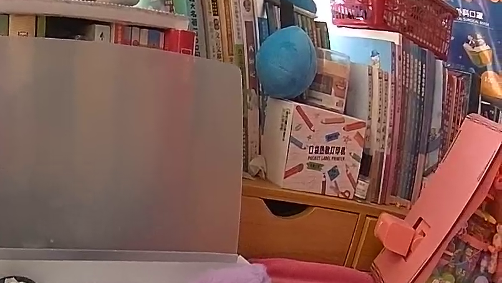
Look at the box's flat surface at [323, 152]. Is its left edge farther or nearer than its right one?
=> nearer
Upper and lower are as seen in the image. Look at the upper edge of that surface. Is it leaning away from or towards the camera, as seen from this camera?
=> towards
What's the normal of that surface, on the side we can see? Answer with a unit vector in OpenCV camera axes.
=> (0.48, 0.17, -0.86)
